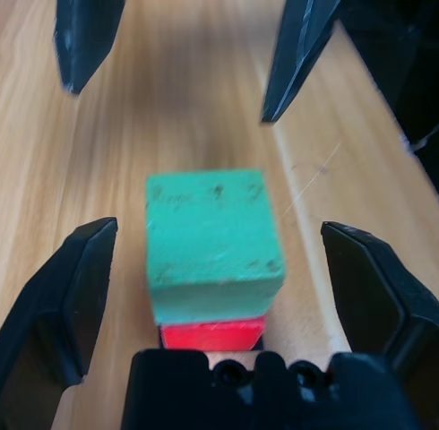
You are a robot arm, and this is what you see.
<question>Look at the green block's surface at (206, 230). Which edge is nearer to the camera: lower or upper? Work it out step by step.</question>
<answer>Normal (right, down, forward): [0.04, -0.54, -0.84]
Result: Lower.</answer>
